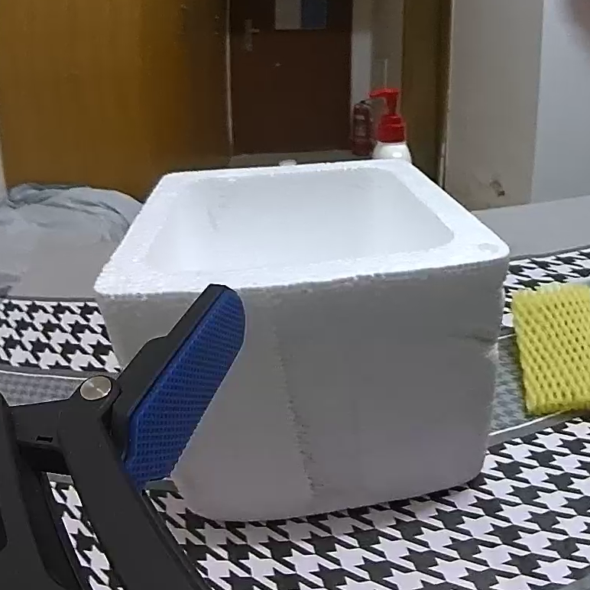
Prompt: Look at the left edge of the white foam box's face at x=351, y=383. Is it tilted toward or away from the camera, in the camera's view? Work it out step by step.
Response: Normal (right, down, forward): [0.07, 0.48, -0.87]
Result: toward

